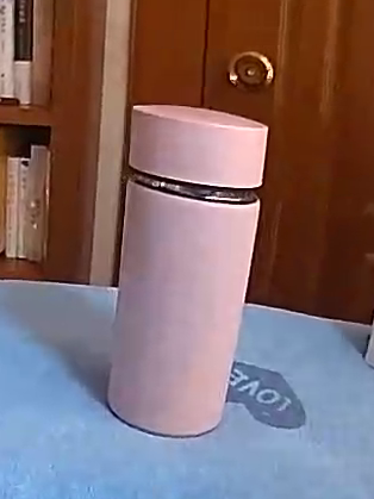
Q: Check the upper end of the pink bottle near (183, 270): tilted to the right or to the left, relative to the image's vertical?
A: right
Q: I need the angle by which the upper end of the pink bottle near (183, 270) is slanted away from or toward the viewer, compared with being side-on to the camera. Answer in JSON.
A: {"direction": "toward", "degrees": 18}
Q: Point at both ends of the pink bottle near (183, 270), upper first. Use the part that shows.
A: (203, 109) and (156, 433)
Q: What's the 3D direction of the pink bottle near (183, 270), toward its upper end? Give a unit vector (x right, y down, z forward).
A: x=0.16, y=-0.95, z=-0.27
